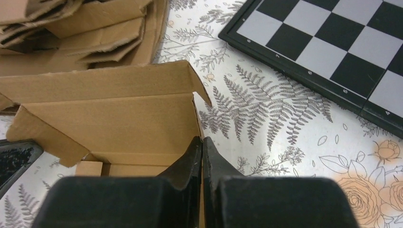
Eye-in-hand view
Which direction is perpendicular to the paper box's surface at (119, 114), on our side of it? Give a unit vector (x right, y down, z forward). [-0.08, 0.77, -0.63]
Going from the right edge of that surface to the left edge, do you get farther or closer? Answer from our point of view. farther
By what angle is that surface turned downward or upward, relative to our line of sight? down by 54 deg
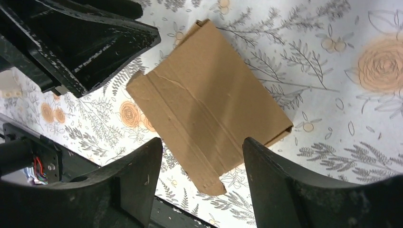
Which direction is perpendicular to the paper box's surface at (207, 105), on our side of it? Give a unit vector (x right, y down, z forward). [-0.23, 0.02, -0.97]
